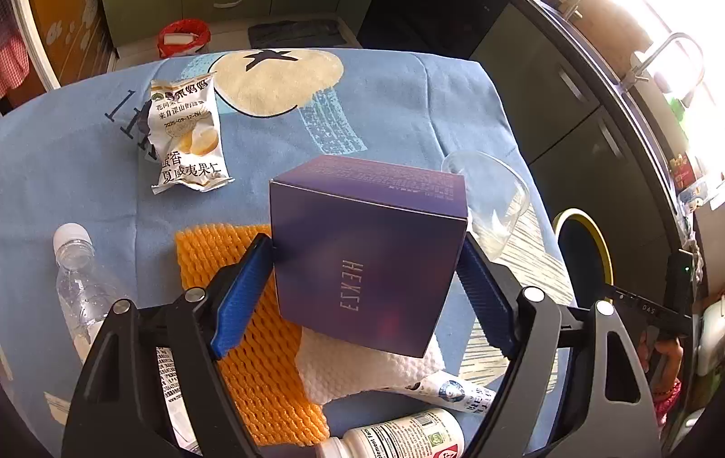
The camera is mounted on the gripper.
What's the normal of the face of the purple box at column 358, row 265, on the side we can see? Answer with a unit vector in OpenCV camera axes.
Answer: (-0.27, 0.44, -0.86)
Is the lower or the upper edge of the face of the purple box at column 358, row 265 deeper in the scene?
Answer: Lower.
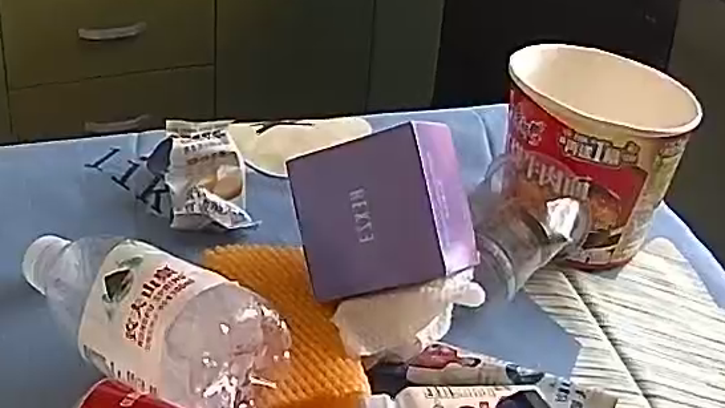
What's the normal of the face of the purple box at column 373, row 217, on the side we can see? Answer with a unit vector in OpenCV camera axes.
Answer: (-0.40, 0.07, -0.91)
